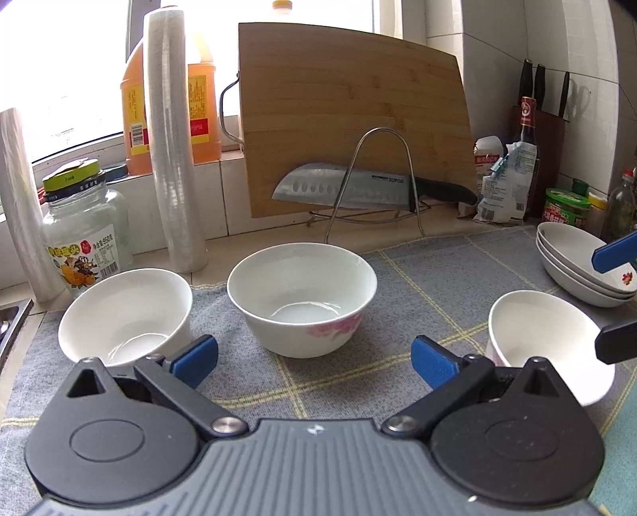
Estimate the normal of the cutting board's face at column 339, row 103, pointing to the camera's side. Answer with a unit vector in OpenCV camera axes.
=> x=0.34, y=0.14, z=-0.93
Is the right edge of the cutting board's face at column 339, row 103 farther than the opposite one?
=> Yes
